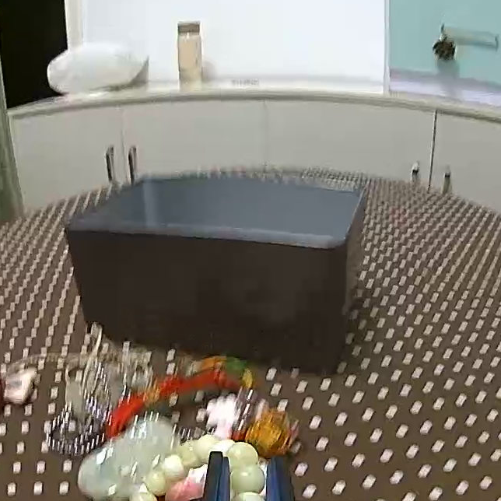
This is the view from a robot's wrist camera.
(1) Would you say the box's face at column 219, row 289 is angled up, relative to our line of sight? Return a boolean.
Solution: false
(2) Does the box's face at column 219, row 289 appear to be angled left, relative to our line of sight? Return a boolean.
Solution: true
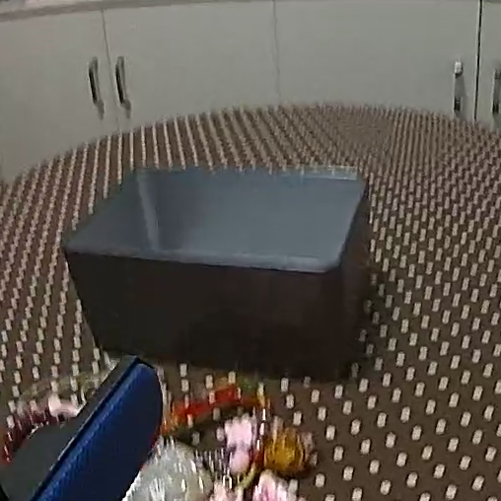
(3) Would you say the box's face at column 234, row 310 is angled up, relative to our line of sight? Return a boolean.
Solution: false
